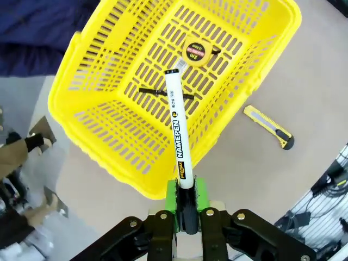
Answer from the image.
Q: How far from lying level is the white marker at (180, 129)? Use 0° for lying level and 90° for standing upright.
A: 3°.
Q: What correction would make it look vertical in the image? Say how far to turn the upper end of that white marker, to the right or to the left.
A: Turn it to the right by 8°.
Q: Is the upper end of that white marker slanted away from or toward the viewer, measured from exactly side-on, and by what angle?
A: Toward the viewer by 16°.
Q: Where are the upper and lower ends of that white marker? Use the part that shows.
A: (172, 69) and (187, 188)
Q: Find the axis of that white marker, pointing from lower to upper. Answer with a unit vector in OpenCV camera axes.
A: [-0.14, -0.96, -0.26]
